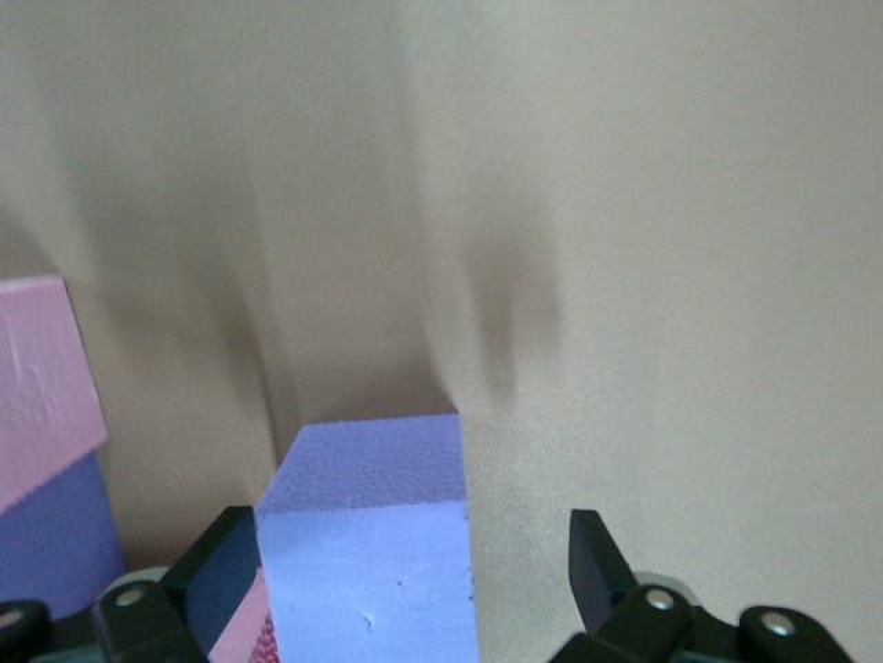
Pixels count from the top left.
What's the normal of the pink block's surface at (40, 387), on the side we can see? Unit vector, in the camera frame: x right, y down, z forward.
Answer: x=0.99, y=-0.12, z=-0.02
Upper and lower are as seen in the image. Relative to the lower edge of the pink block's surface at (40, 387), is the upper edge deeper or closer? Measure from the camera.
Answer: Deeper.
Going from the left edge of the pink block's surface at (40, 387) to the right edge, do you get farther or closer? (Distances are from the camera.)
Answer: Farther.
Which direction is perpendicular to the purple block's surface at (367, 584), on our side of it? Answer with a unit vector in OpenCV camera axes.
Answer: x=0.06, y=0.19, z=-0.98
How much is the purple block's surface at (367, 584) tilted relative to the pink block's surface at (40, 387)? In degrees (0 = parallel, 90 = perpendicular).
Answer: 87 degrees.
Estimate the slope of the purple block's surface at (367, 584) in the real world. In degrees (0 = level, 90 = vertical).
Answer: 4 degrees.
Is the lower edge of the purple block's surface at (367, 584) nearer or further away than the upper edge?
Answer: Further away.
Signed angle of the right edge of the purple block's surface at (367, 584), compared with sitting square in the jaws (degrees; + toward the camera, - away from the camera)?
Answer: -4
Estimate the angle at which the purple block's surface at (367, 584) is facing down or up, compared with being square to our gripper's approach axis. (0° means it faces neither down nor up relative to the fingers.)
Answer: 7 degrees down.
